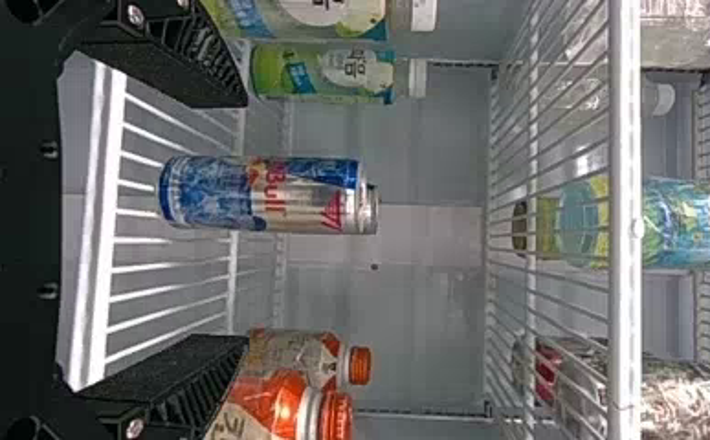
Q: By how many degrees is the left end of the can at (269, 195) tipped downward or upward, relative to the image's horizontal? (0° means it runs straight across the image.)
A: 2 deg up.
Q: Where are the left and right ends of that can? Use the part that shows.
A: (158, 191) and (366, 198)
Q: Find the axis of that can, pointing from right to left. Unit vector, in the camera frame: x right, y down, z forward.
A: (-1.00, -0.03, 0.06)
